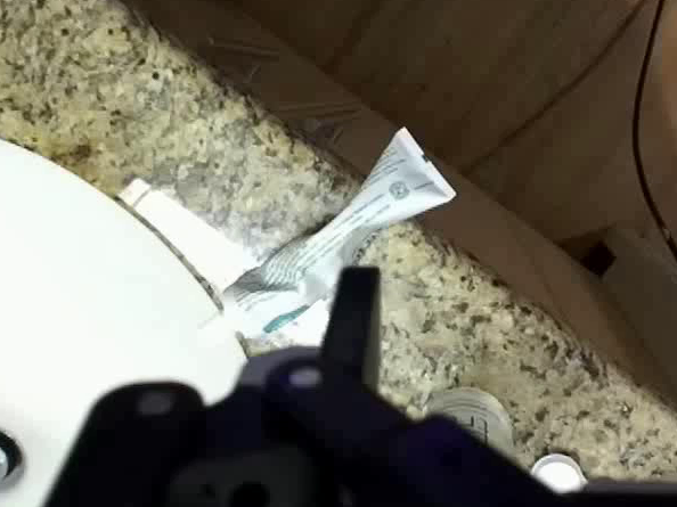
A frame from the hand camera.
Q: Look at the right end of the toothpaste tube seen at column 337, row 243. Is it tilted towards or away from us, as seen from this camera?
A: towards us
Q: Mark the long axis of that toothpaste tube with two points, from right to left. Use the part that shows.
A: column 431, row 159 and column 239, row 330
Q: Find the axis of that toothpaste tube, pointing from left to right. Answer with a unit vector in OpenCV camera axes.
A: x=0.70, y=-0.63, z=-0.34
